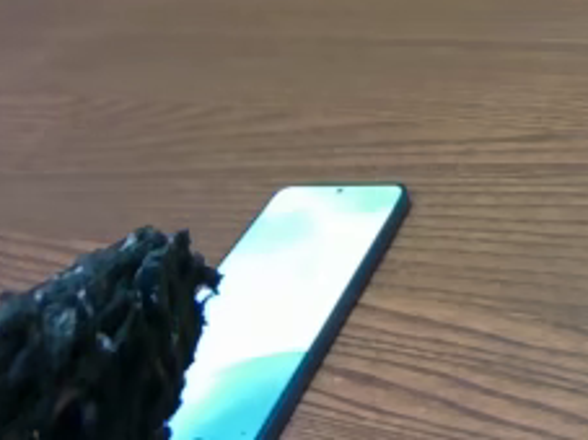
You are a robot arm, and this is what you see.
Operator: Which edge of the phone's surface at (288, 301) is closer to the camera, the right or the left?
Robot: right
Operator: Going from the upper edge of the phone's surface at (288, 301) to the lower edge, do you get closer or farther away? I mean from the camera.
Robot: closer
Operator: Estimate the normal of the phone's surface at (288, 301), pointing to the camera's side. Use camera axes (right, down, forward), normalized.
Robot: [-0.35, -0.76, -0.55]
